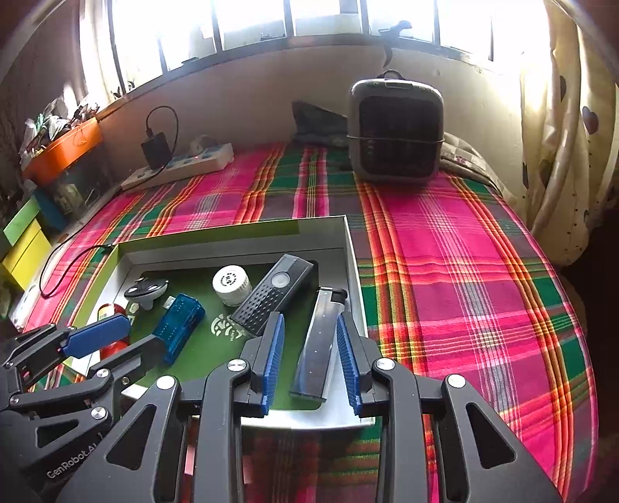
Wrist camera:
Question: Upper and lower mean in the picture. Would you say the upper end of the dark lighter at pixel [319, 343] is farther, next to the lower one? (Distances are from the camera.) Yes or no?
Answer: yes

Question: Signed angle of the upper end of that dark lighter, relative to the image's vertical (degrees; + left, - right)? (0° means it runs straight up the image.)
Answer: -13

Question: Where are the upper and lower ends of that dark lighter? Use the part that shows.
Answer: [331, 287] and [305, 399]

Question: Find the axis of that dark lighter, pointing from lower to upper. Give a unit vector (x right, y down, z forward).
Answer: [0.23, -0.70, 0.68]

